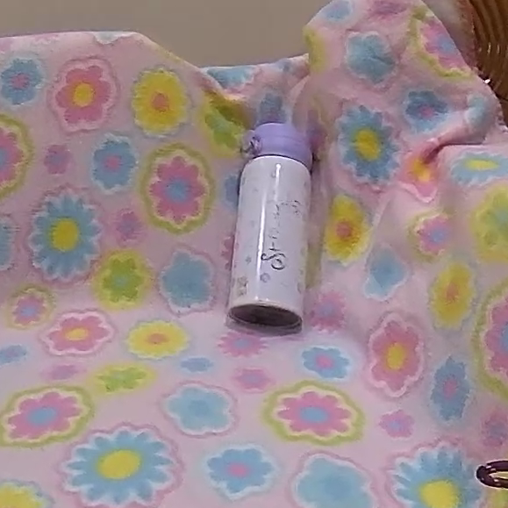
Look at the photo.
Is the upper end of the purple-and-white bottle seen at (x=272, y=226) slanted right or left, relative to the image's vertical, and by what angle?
Right by 3°
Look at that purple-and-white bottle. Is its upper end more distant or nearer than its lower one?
More distant
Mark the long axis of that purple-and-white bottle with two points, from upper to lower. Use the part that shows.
(x=276, y=122) and (x=266, y=331)
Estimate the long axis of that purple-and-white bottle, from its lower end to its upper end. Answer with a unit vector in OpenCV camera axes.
(0.06, -0.90, 0.44)
